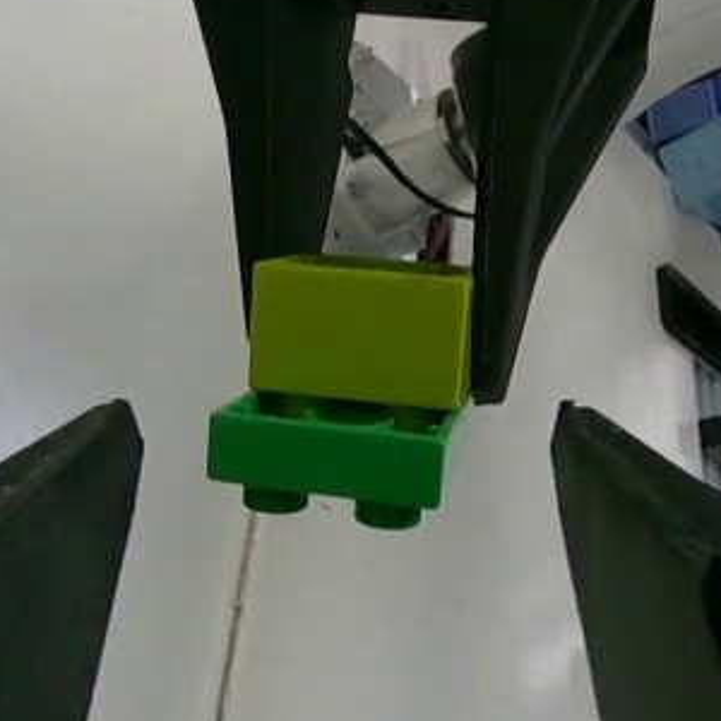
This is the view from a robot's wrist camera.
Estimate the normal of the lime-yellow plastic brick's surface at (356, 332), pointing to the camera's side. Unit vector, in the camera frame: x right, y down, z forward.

(-0.16, 0.04, -0.99)

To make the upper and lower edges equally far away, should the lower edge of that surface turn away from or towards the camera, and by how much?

Turn it 1 degree towards the camera

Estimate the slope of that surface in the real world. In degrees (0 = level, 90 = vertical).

60 degrees

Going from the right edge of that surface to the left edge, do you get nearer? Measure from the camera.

No

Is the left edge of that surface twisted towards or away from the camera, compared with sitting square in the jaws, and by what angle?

8 degrees away from the camera

